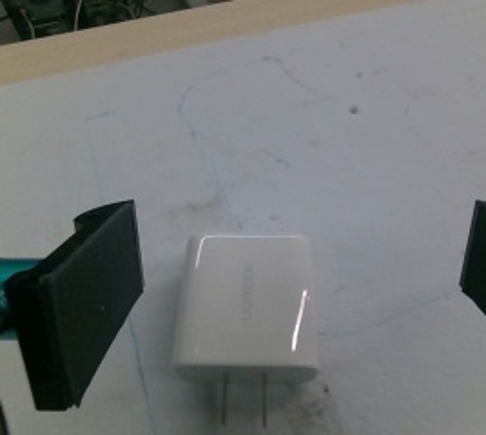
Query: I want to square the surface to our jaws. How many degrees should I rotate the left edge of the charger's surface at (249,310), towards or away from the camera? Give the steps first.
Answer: Normal (right, down, forward): (-0.01, -0.57, -0.82)
Line between the fingertips: (1.00, 0.00, -0.06)
Result: Turn it 2° away from the camera
